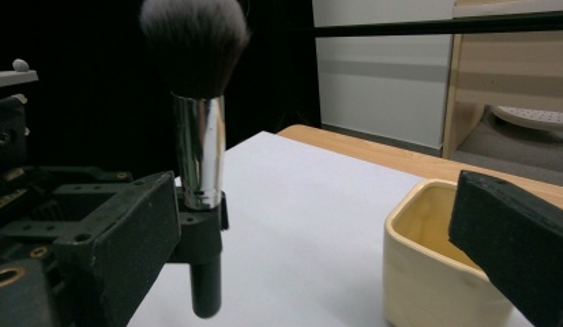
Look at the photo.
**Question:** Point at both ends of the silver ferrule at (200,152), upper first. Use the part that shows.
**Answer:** (198,94) and (203,209)

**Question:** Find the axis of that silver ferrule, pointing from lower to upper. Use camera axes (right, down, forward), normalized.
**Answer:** (0.09, -0.88, -0.47)

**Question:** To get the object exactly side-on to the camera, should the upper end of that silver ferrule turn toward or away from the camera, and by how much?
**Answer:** turn it away from the camera by 28°

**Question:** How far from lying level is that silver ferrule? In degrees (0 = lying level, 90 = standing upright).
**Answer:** 75°

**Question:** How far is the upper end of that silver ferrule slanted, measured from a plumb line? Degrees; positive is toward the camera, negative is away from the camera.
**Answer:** 4

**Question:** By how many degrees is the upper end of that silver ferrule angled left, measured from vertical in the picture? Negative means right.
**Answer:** 2

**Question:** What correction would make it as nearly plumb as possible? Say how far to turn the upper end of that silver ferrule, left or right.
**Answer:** turn it left by 14°

